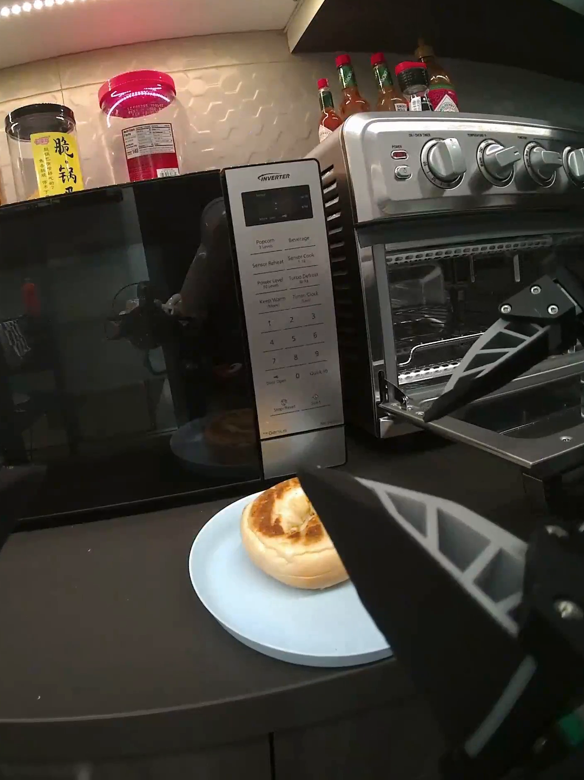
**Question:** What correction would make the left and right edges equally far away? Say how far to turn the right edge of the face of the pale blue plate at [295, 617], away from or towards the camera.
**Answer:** turn it away from the camera by 1°

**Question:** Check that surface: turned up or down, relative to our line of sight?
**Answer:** up

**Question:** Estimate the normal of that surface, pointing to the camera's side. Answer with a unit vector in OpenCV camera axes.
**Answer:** [-0.07, -0.95, -0.29]

